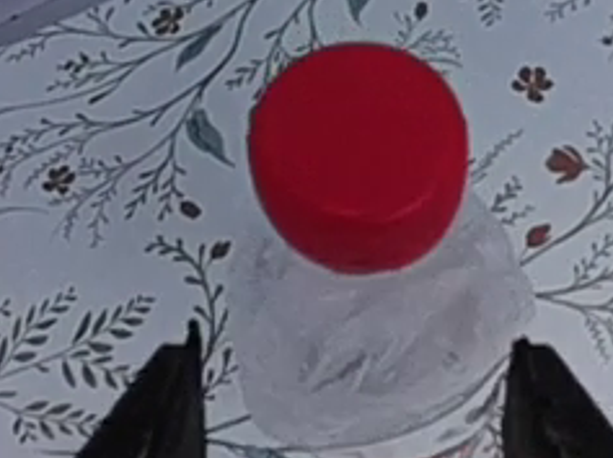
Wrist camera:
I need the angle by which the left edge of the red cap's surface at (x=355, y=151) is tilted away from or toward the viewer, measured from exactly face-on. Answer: 6° away
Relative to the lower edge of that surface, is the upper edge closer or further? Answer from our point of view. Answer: further
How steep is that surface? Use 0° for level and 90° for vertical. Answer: 10°
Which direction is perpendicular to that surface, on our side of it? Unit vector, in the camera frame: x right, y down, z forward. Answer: (-0.14, -0.18, -0.97)
